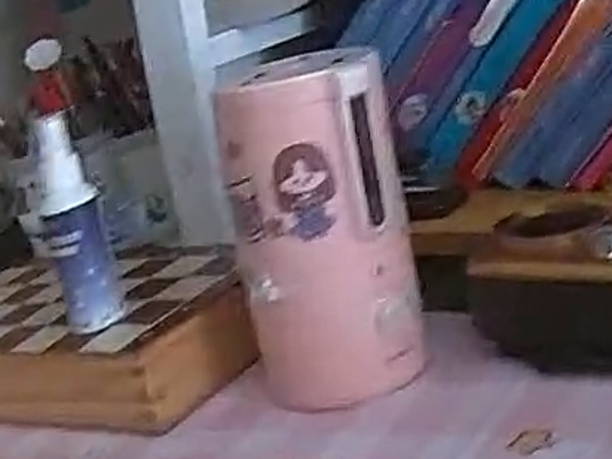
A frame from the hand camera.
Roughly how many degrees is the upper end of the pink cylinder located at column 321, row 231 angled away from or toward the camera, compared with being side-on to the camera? 15° toward the camera
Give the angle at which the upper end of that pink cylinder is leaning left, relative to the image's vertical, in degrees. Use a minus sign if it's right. 10
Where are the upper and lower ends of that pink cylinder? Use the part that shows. column 293, row 57 and column 356, row 403
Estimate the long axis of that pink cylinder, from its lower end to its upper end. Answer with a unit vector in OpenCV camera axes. (-0.21, -0.95, -0.25)
